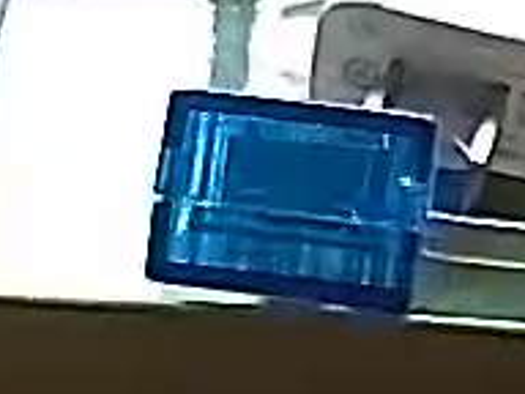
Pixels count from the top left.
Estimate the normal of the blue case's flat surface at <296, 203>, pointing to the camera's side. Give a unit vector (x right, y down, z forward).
[-0.10, -0.11, -0.99]
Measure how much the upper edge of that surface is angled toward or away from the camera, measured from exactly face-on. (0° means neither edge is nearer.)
6° away from the camera.
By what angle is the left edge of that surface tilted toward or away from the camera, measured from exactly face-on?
4° away from the camera.
